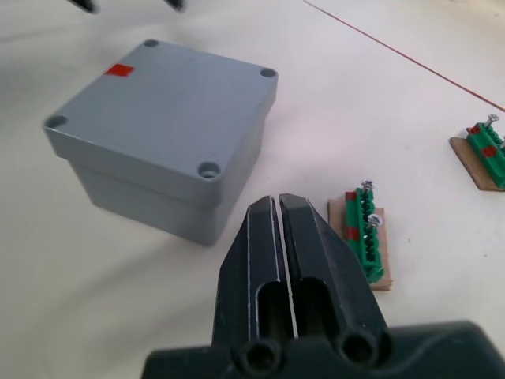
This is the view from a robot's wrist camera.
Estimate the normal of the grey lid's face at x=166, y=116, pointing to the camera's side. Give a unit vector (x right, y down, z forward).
x=0.11, y=-0.64, z=-0.76

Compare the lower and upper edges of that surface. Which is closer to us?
The lower edge.

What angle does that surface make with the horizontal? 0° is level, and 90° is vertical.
2 degrees.

